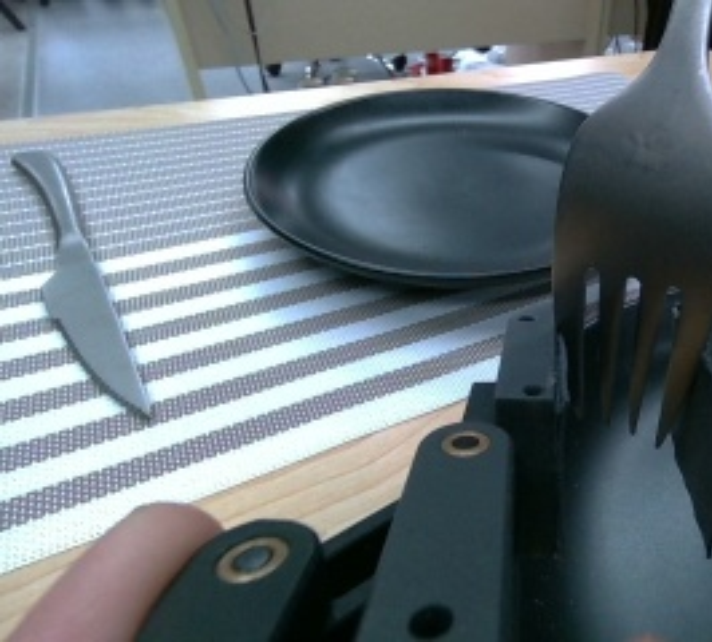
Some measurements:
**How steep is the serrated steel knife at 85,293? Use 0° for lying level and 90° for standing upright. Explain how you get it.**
Ends: upper 41,151; lower 124,423
Axis, lower to upper (right, down, forward): [-0.40, -0.56, 0.73]
Up: [-0.13, -0.76, -0.63]
Result: 1 degree

